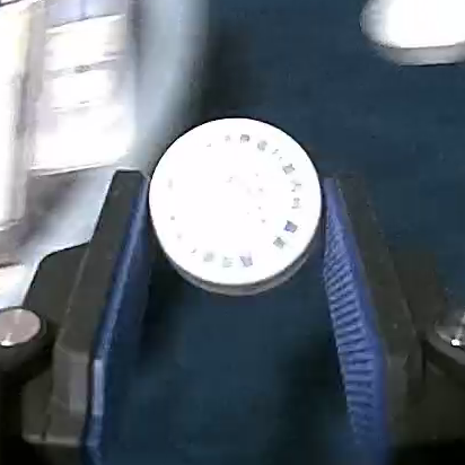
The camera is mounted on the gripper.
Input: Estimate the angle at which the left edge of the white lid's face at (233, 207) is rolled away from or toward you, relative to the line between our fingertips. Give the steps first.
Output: Normal (right, down, forward): x=-0.04, y=-0.27, z=-0.96
Line between the fingertips: x=1.00, y=0.00, z=0.01
Result: away from me by 3°
